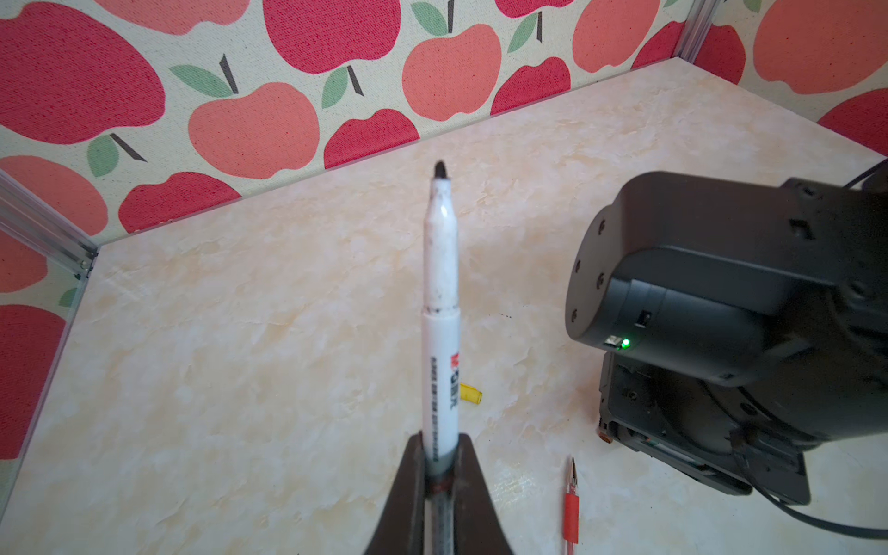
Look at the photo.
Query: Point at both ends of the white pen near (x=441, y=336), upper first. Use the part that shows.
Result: (x=441, y=161) and (x=440, y=554)
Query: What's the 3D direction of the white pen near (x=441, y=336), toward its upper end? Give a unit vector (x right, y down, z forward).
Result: [0.00, -0.98, -0.18]
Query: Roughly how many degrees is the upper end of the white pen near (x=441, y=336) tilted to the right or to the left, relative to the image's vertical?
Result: 0 degrees.
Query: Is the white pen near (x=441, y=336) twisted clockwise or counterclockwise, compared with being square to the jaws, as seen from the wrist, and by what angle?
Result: 0 degrees.
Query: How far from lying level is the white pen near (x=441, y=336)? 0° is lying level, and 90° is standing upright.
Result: 45 degrees.
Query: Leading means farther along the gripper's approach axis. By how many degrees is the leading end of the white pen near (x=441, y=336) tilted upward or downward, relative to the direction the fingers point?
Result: Upward by 72 degrees.
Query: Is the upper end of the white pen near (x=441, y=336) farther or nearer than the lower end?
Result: Nearer.
